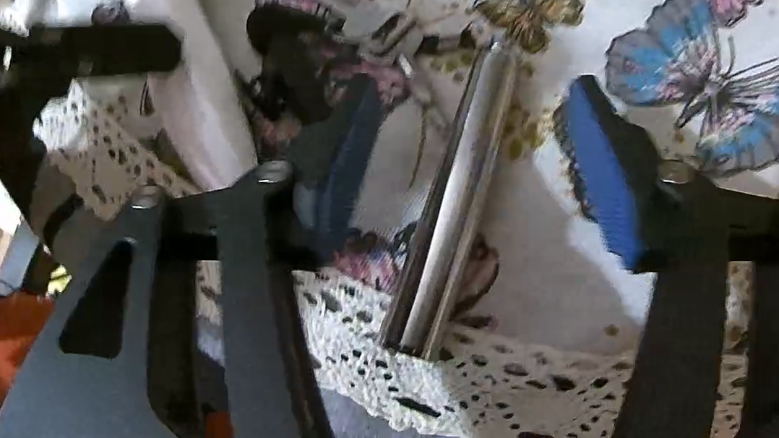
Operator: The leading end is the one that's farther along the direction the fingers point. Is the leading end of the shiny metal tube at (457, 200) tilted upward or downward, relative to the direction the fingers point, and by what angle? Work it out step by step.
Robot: Ends: upper (500, 39); lower (409, 355)
Axis, lower to upper (right, down, forward): x=0.33, y=-0.91, z=0.24
Fingers: x=0.15, y=-0.71, z=0.68
Result: 27 deg up.
